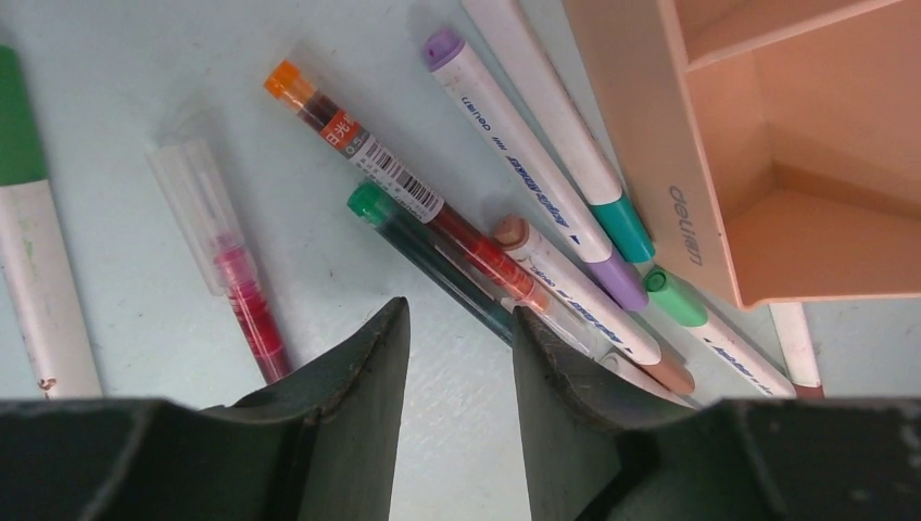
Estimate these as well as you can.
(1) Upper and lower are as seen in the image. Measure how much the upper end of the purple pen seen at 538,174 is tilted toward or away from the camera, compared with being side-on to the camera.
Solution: Toward by 28 degrees
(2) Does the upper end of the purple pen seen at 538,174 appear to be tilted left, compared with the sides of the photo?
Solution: Yep
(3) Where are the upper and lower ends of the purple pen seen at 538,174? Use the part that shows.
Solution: 430,36 and 642,309
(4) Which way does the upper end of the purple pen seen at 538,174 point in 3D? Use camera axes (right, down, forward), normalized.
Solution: [-0.63, -0.64, -0.44]
